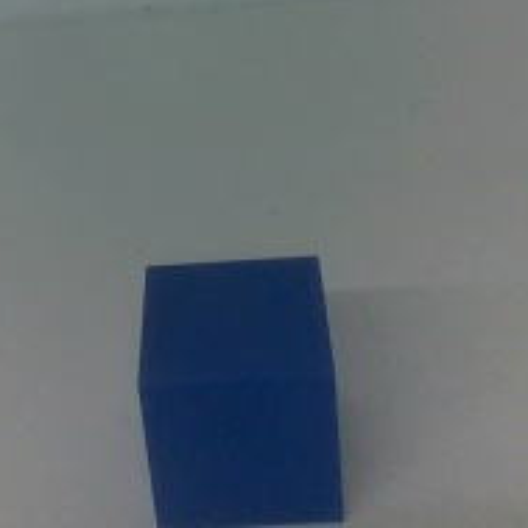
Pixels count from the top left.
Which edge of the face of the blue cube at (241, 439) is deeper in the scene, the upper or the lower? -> the lower edge
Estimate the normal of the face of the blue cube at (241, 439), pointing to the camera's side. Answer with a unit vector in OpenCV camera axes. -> (0.09, 0.60, -0.79)
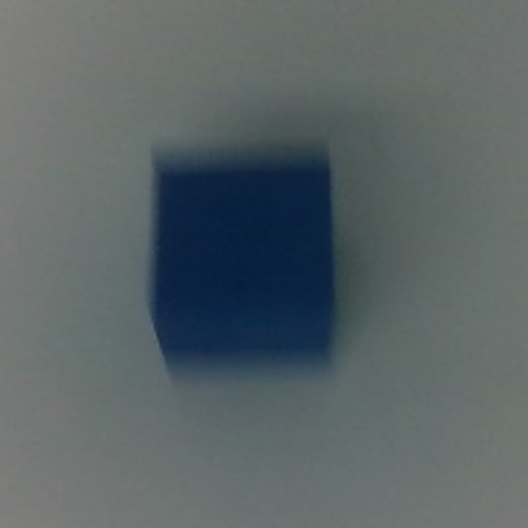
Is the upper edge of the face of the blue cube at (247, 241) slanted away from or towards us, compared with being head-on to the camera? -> away from us
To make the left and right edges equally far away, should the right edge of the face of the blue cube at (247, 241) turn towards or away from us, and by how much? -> turn it 4 degrees away from us
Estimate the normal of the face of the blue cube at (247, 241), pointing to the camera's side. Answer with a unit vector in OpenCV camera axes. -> (-0.05, -0.36, -0.93)
